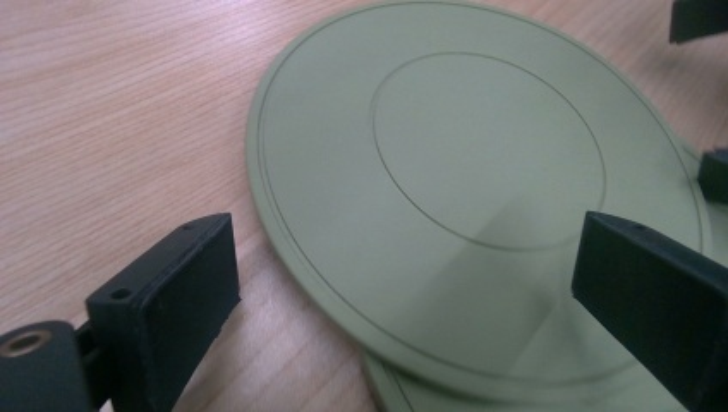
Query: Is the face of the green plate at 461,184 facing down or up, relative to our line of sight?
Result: Up
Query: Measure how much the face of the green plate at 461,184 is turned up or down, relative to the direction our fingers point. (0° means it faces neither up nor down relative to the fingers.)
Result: 45 degrees up
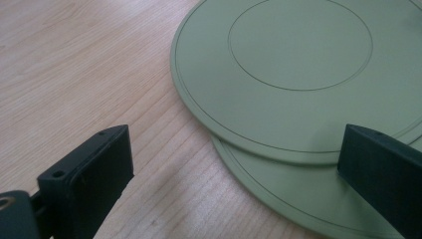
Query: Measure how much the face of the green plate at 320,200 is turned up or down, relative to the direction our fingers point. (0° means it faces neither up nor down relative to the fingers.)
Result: 43 degrees up
